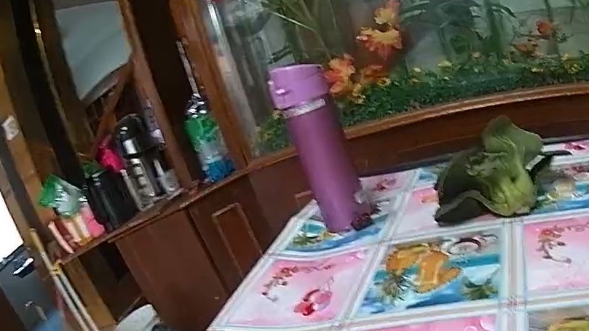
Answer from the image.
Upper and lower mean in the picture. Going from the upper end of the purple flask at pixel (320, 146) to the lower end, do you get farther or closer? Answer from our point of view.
farther
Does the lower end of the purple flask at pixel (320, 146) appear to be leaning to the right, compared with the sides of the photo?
yes
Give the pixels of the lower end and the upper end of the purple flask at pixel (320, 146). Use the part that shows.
(350, 231) and (291, 60)
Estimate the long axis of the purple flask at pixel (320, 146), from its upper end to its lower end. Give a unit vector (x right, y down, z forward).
x=0.36, y=0.91, z=0.18
